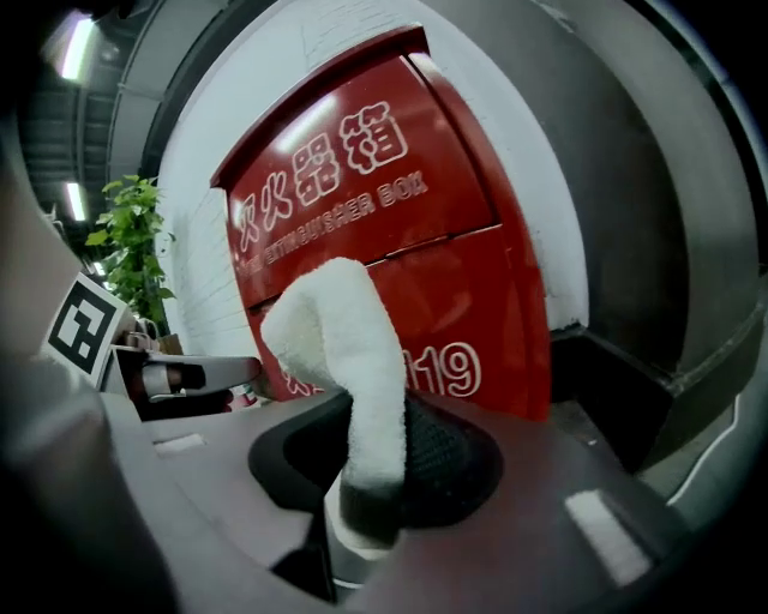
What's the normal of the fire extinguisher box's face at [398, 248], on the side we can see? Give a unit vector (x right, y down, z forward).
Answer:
x=-0.33, y=0.21, z=-0.92
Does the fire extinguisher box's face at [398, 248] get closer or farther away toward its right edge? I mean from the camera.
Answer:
Closer.
